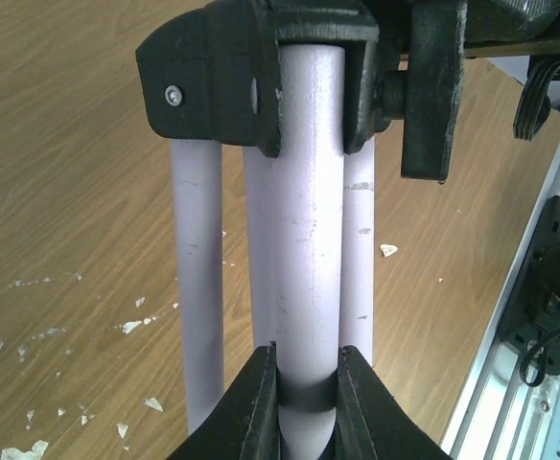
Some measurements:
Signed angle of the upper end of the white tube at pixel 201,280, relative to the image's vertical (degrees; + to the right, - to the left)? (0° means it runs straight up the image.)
-3

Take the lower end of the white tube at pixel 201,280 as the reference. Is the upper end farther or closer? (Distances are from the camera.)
closer

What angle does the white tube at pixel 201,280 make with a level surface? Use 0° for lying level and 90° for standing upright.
35°

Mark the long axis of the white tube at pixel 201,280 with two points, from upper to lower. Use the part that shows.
194,140 and 208,429

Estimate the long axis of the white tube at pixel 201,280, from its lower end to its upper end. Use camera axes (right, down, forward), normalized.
(0.01, -0.97, -0.26)

